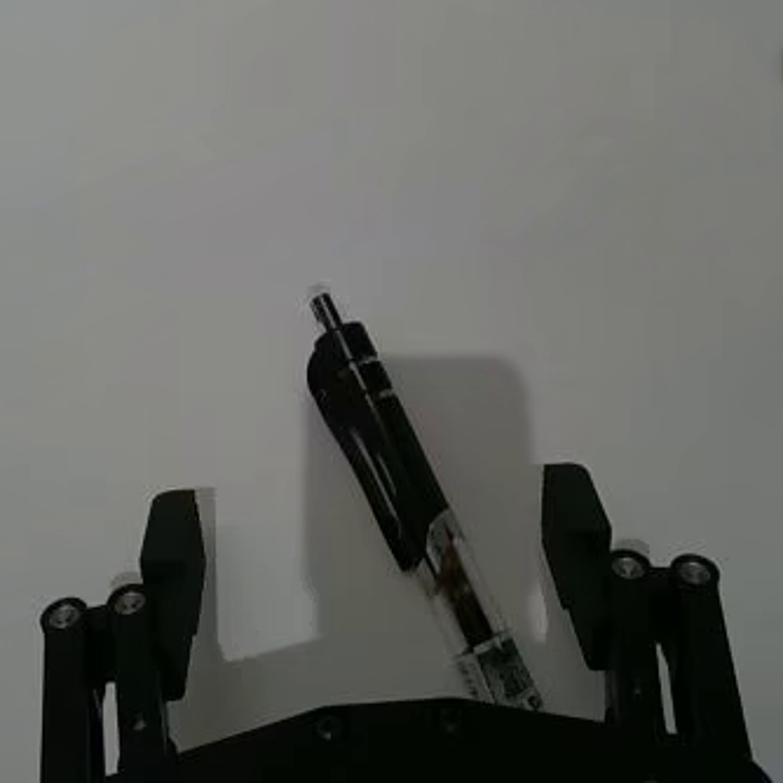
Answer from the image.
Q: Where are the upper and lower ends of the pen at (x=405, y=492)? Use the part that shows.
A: (x=309, y=292) and (x=516, y=721)
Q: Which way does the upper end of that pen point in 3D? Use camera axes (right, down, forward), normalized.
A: x=-0.44, y=-0.89, z=0.08
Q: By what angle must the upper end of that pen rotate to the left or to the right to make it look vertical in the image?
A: turn it 26 degrees right
